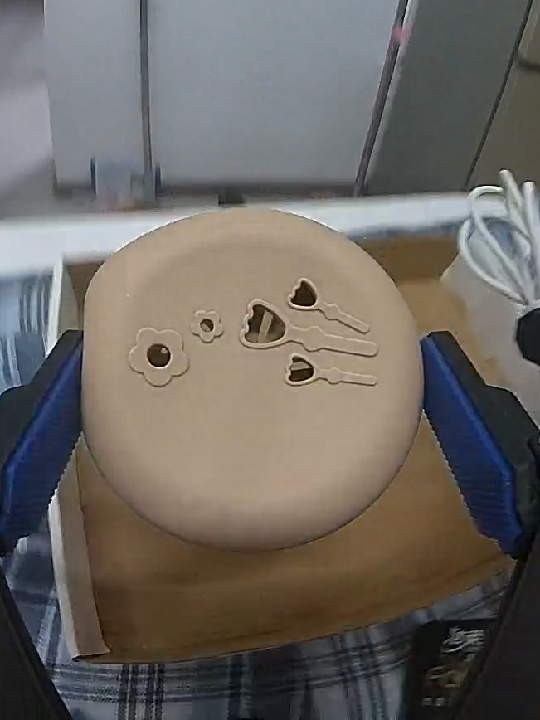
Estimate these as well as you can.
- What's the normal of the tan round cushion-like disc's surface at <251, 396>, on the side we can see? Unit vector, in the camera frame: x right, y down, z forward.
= (0.06, -0.26, -0.97)
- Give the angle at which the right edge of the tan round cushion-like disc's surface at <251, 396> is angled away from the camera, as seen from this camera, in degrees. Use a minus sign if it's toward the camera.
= 1
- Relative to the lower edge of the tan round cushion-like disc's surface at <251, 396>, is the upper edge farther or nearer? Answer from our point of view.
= farther
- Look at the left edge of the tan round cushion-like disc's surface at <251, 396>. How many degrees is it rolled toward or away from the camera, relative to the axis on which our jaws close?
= toward the camera by 1°
